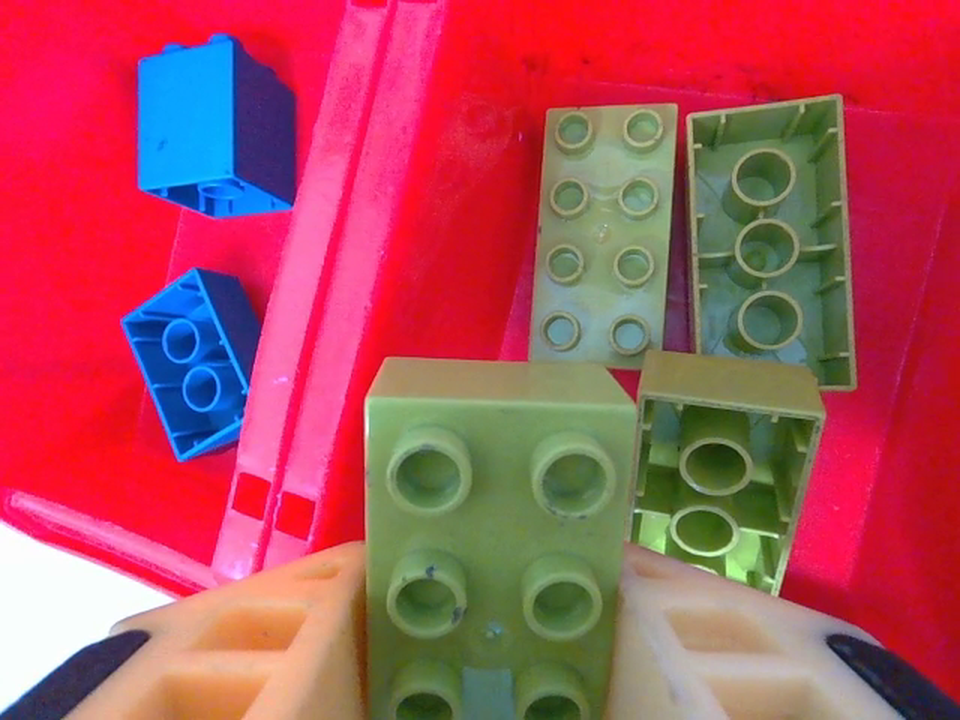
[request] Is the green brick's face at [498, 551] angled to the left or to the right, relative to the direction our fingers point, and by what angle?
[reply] 1° right
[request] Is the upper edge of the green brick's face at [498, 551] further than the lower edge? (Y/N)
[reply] N
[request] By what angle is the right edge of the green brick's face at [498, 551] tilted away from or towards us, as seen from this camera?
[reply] 3° away
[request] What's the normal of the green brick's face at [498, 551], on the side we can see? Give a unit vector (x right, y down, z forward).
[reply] [0.01, 0.20, -0.98]
